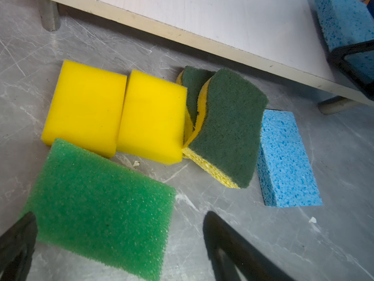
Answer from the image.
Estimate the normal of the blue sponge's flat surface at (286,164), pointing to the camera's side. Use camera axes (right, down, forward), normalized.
x=0.54, y=-0.25, z=-0.80

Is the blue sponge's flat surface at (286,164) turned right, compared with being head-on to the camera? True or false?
True

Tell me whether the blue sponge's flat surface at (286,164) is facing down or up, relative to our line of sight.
Up

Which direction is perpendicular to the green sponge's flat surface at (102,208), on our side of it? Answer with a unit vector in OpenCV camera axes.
x=0.54, y=-0.23, z=-0.81

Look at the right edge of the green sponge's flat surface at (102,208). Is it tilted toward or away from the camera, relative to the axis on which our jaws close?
Away

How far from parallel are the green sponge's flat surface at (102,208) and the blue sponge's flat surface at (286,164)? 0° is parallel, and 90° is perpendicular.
1°

